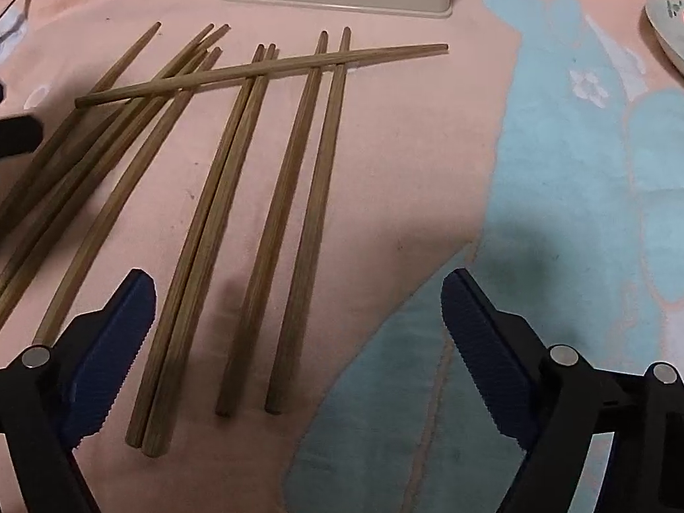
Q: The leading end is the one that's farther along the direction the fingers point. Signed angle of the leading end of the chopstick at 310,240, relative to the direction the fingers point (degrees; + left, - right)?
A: -13
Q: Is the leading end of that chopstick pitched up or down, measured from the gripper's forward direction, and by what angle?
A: 37 deg up
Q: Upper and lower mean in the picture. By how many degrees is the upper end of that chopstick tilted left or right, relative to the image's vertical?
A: 11 deg right
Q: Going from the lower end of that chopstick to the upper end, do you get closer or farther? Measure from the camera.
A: Farther
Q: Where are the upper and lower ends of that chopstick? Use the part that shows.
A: 341,64 and 276,414
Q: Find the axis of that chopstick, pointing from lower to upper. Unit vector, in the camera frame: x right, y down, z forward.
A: x=0.12, y=-0.89, z=0.44
